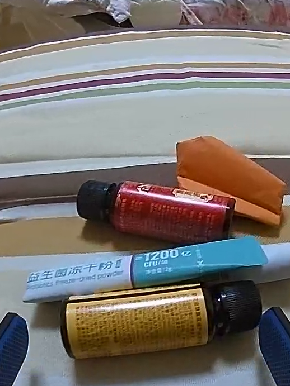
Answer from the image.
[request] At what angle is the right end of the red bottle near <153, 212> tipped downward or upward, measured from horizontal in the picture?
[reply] Down by 10°.
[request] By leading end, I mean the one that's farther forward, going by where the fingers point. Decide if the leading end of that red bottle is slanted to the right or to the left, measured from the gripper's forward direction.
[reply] Left.
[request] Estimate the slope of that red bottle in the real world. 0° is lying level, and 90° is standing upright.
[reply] 3°.
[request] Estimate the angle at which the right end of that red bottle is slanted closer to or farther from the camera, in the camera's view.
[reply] Closer by 17°.
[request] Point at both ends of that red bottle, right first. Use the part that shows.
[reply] <231, 226> and <75, 198>
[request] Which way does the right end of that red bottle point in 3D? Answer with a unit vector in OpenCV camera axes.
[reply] x=0.94, y=0.16, z=-0.31
